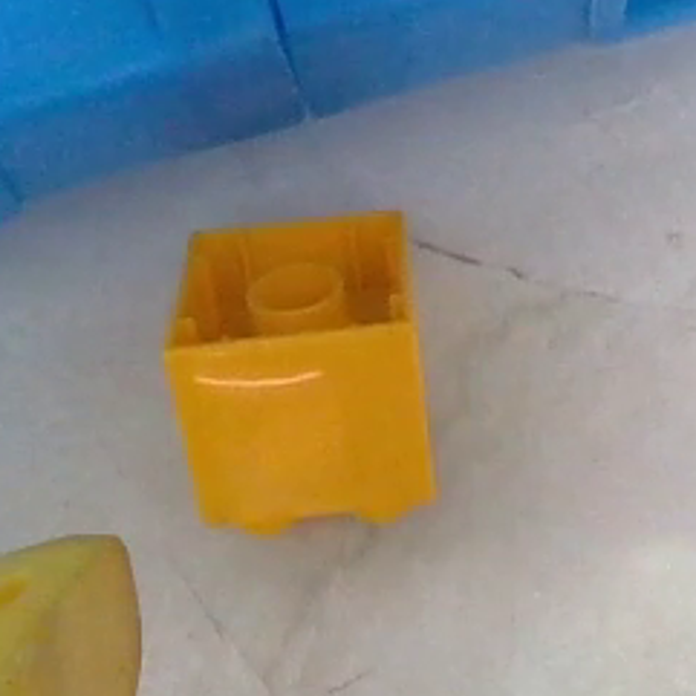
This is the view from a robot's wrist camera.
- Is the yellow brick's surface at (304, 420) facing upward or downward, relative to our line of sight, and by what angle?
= Downward by 36°
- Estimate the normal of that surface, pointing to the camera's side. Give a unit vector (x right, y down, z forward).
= [0.01, 0.54, -0.84]
